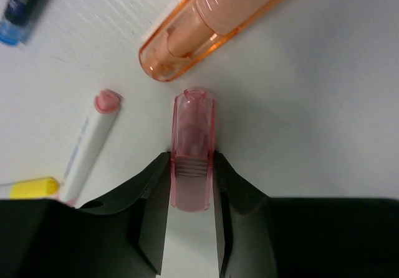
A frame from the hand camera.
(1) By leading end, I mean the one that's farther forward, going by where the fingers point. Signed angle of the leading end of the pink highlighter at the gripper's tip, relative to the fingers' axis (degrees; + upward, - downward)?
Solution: 61
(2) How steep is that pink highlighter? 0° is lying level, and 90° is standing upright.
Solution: 13°
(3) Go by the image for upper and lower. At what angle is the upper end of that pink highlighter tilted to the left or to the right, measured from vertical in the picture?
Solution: 2° right
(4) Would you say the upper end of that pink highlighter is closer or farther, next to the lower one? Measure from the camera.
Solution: Closer
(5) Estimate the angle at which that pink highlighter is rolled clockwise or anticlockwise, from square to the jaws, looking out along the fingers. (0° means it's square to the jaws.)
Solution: 4° clockwise
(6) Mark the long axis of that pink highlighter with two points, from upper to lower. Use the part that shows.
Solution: (x=194, y=88) and (x=189, y=211)
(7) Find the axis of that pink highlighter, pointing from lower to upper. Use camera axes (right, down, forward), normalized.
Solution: [0.05, -0.91, -0.40]
